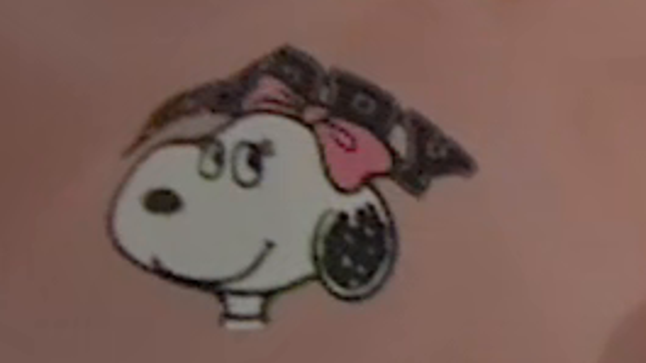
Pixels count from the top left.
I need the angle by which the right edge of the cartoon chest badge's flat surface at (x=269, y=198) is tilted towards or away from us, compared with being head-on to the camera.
away by 37°
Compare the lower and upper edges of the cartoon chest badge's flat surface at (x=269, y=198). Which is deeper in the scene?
upper
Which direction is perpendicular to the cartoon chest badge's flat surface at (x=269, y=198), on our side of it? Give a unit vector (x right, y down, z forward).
[0.60, -0.13, -0.79]
